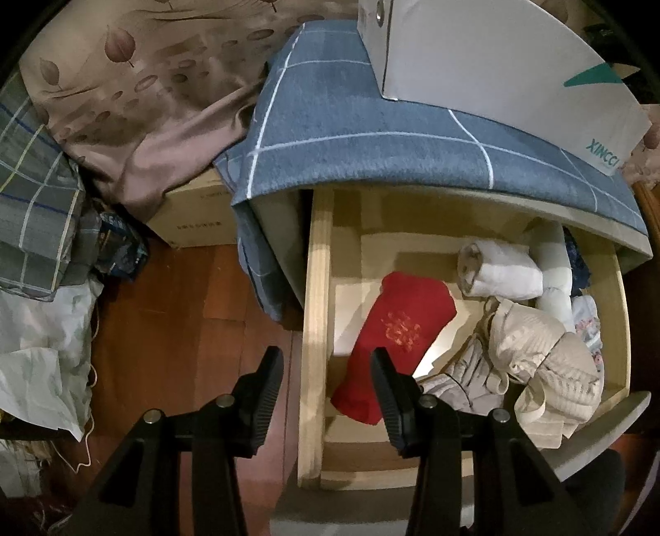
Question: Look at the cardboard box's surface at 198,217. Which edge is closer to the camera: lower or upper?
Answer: The upper edge

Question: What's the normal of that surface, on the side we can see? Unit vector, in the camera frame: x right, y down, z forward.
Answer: (0.00, 0.94, -0.35)

